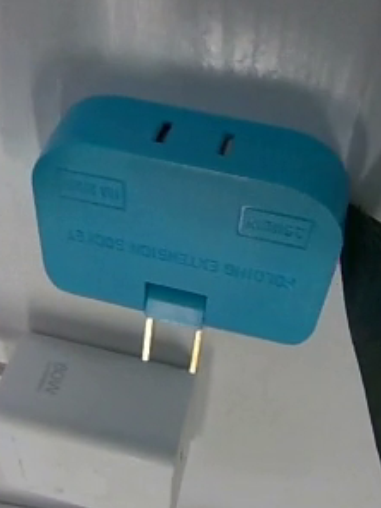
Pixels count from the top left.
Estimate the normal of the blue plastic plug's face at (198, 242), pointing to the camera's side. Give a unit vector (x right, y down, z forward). x=-0.21, y=0.73, z=-0.64
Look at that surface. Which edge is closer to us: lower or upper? the upper edge
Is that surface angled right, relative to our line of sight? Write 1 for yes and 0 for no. 0
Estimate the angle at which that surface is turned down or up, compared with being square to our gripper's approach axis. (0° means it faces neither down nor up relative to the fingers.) up by 11 deg
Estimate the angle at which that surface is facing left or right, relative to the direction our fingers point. left by 13 deg
